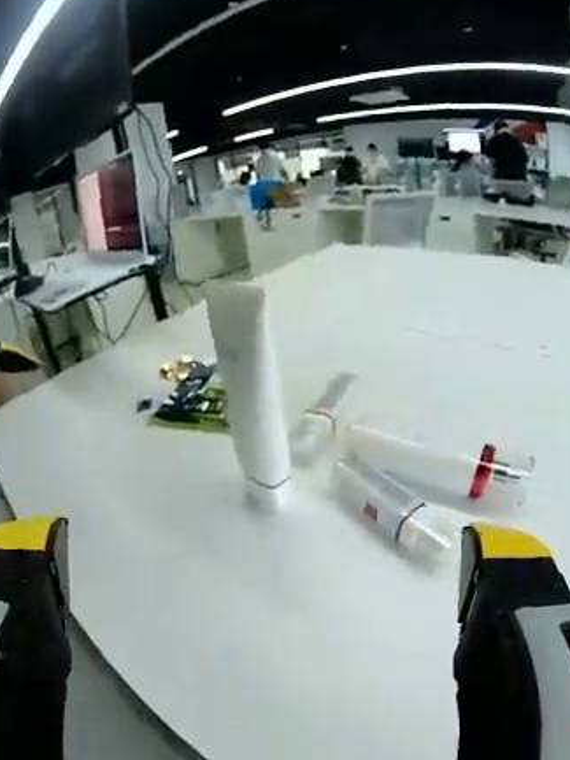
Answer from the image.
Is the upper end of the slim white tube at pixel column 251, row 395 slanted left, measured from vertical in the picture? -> Yes
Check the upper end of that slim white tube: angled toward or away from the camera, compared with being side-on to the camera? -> Toward the camera
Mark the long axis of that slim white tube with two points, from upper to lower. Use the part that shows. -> column 227, row 281 and column 276, row 509
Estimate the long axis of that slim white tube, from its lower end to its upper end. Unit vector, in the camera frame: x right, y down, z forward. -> (-0.15, -0.87, -0.47)
